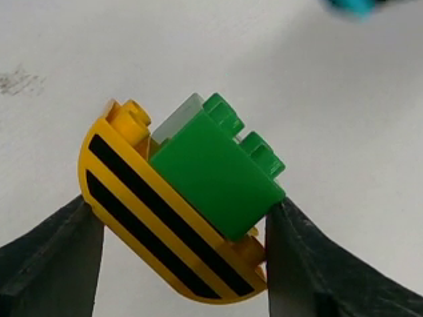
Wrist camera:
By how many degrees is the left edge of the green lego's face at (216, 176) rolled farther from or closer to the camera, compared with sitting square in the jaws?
2° closer.
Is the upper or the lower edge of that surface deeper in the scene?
Lower.
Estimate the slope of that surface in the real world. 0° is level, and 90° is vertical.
29°.
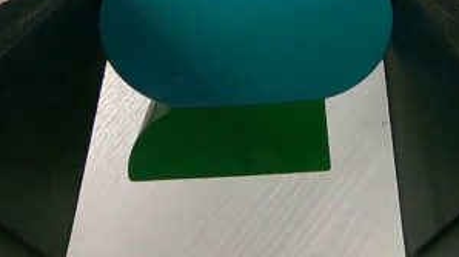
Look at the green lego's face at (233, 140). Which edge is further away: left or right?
Left.
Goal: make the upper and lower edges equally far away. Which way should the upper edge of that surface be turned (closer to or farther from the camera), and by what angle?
Turn it 24° farther from the camera.
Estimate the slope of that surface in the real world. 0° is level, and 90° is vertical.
18°.
